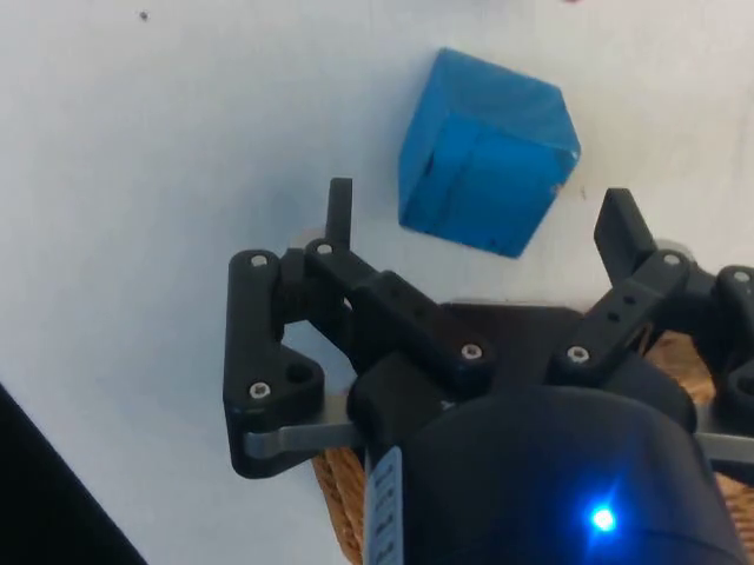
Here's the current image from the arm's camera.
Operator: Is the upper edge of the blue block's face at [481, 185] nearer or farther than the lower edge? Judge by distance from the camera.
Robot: Nearer.
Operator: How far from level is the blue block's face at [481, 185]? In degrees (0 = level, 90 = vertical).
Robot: 5°.
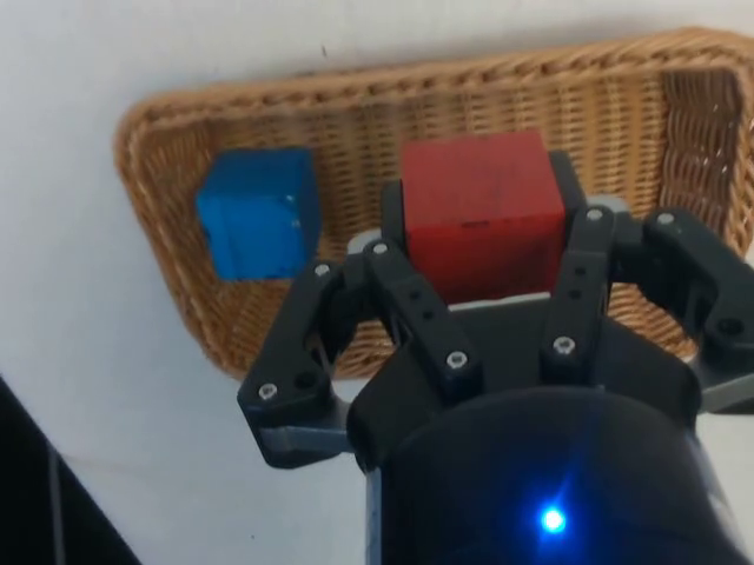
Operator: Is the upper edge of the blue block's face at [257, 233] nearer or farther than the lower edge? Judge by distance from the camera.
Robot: Nearer.
